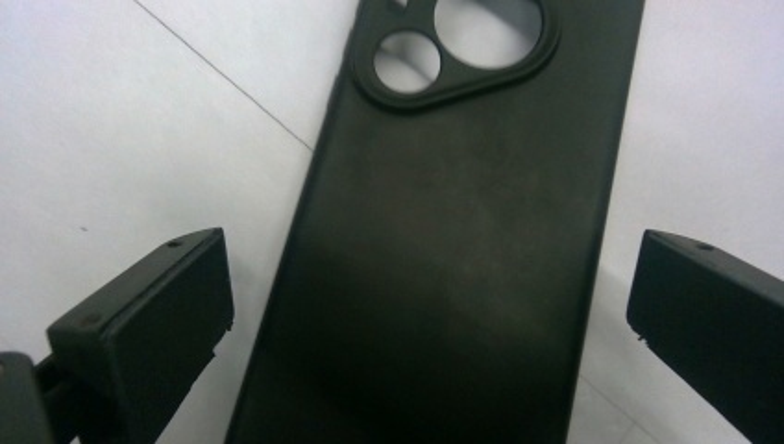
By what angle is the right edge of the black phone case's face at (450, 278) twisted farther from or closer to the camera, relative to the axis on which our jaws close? Closer by 2°
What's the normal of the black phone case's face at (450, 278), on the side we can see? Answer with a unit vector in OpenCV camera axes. x=-0.02, y=-0.10, z=-1.00
